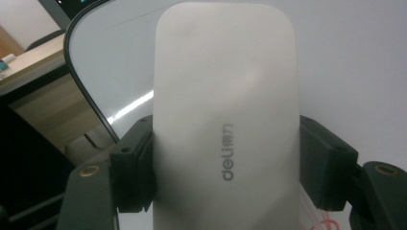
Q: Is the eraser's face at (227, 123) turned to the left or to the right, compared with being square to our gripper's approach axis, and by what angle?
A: right by 1°
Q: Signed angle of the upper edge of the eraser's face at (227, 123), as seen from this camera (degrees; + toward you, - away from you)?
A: -1
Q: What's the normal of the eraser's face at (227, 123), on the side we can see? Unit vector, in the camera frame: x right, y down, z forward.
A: [0.01, -0.05, -1.00]
